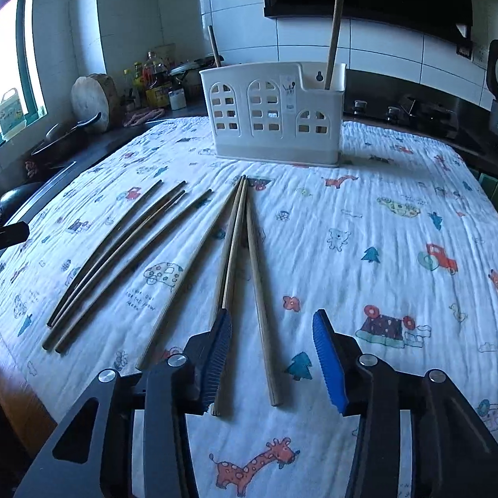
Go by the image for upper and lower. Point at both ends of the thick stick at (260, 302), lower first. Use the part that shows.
(275, 406) and (247, 198)
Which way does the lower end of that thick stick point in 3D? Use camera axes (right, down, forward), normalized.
[0.08, 0.71, -0.70]
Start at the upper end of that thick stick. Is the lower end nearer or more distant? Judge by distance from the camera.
nearer
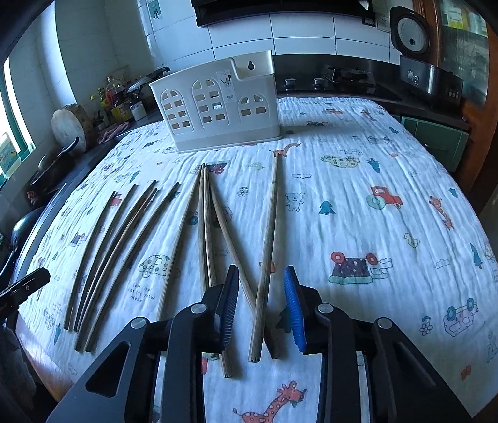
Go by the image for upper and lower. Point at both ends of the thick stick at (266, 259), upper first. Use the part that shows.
(277, 155) and (254, 362)
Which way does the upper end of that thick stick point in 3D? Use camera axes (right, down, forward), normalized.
[0.15, -0.72, 0.68]
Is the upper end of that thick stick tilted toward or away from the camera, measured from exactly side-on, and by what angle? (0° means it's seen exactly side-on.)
41° away from the camera
